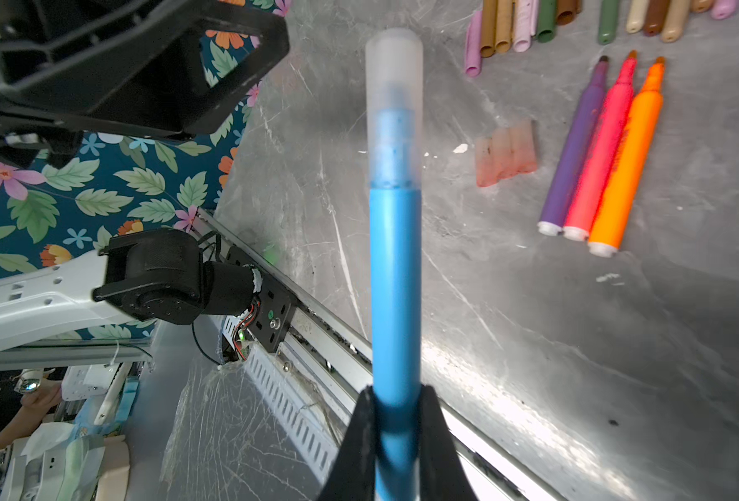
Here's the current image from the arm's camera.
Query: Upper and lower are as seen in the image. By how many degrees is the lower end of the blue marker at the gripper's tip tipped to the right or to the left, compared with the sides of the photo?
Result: 0°
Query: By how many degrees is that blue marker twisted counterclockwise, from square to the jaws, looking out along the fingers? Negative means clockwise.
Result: 0
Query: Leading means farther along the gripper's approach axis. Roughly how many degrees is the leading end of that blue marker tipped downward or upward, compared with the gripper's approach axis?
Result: 71° upward
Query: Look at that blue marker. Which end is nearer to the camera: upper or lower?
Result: The upper end
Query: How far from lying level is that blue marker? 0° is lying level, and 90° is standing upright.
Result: 20°
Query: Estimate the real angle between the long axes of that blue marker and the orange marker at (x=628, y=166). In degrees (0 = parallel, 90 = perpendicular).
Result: 22°
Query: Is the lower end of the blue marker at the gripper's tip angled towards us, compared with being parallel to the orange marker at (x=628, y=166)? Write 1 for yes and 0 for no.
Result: 0
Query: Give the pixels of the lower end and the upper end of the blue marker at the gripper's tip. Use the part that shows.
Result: (x=397, y=500) and (x=395, y=28)
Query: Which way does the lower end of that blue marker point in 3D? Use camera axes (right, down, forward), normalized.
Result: x=0.02, y=0.99, z=0.16
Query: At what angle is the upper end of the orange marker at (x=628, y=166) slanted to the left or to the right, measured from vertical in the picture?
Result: 17° to the right
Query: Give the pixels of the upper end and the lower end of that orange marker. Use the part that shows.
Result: (x=661, y=56) and (x=600, y=256)
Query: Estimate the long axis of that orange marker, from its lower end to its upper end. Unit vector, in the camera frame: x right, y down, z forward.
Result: x=0.33, y=-0.94, z=-0.03
